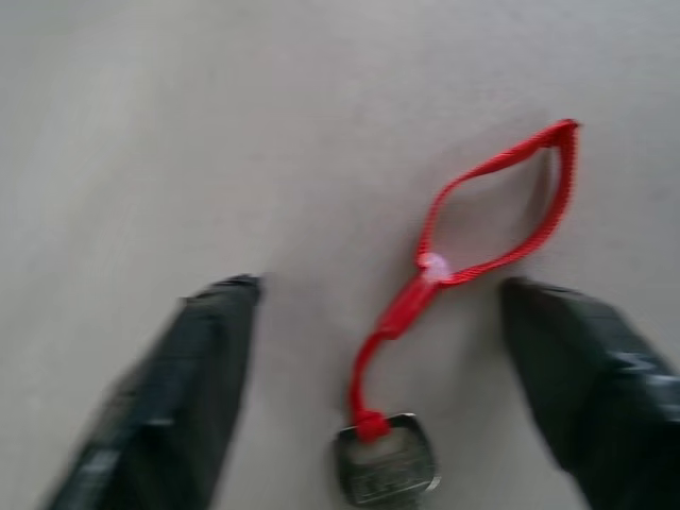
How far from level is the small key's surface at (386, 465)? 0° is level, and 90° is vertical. 1°
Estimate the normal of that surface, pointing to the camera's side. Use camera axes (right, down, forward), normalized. (-0.07, -0.17, -0.98)
